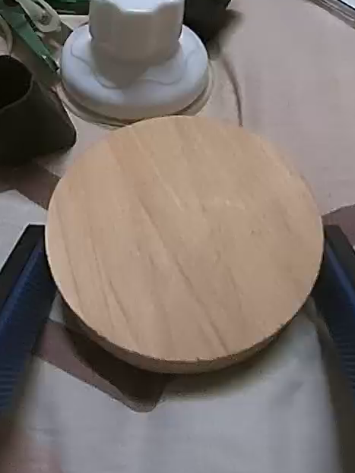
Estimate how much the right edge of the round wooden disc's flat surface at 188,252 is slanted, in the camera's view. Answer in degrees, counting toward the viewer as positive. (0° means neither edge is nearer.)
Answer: -1
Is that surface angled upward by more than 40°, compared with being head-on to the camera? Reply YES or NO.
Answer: NO
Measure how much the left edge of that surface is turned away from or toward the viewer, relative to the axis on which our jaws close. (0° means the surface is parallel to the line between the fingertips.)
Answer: 1° away from the viewer
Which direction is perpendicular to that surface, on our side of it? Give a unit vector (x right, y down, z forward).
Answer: (0.00, -0.45, -0.89)
